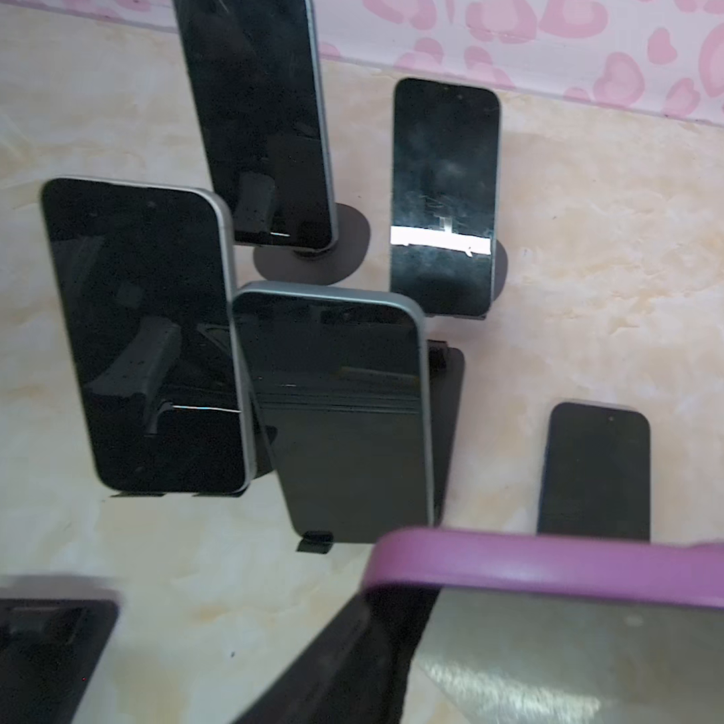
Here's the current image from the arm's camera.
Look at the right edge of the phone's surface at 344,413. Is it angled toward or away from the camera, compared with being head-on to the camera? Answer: toward the camera
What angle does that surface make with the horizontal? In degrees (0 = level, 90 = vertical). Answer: 65 degrees
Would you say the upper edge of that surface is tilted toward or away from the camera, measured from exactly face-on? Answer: toward the camera
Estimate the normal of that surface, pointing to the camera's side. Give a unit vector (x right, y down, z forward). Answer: x=-0.31, y=0.60, z=-0.74
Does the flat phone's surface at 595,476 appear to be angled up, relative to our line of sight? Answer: yep
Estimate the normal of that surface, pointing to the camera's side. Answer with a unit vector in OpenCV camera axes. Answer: x=-0.25, y=-0.45, z=-0.86
